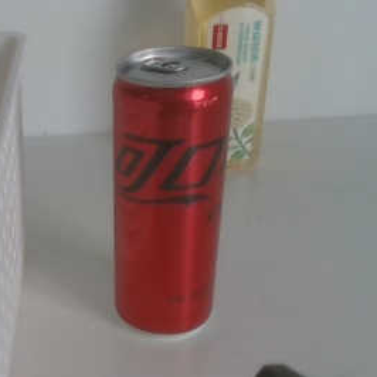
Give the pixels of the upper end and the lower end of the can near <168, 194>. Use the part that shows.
<171, 48> and <166, 334>
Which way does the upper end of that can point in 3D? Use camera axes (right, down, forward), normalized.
x=0.02, y=-0.89, z=-0.46
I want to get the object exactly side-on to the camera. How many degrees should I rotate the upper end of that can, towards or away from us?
Turn it 29° away from us.
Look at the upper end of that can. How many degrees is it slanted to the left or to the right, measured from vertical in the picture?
1° right.
